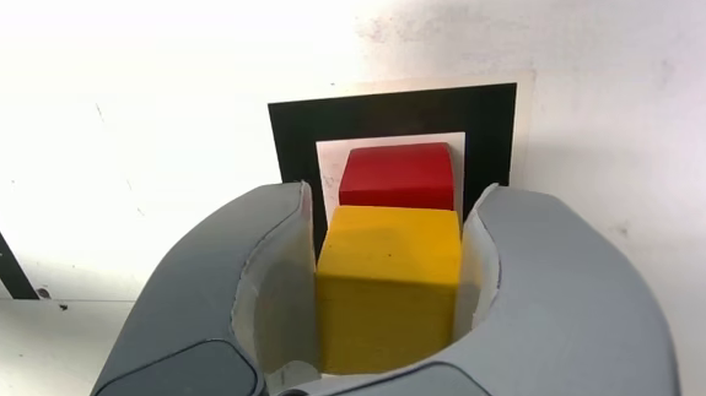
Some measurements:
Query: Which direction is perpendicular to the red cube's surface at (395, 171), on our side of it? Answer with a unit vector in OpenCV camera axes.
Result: [-0.13, -0.86, -0.50]
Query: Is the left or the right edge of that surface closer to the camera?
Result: The right edge
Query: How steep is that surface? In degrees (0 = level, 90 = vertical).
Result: 88°
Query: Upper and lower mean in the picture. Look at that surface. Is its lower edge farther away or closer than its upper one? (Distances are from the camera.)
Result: Closer
